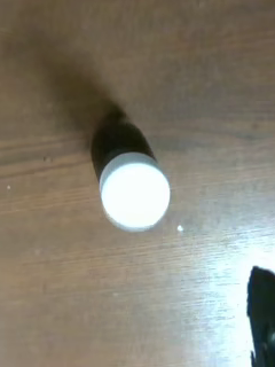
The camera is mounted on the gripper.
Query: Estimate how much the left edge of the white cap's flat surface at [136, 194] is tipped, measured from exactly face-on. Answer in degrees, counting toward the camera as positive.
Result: 9
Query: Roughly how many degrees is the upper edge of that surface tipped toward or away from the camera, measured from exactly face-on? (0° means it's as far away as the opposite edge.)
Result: 17° toward the camera.
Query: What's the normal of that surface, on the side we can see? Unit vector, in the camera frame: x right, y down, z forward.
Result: [0.15, 0.26, -0.95]
